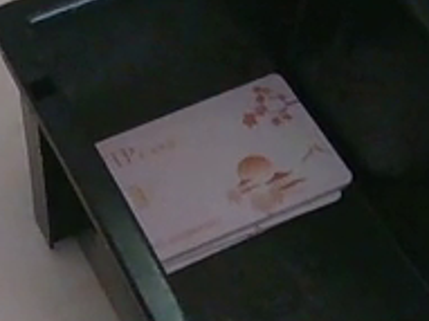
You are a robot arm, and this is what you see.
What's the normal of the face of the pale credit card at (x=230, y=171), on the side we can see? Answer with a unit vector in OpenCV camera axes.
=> x=0.12, y=-0.54, z=-0.83
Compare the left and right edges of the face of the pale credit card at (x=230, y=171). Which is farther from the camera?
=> Right.
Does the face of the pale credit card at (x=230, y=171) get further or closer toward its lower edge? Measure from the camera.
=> Closer.
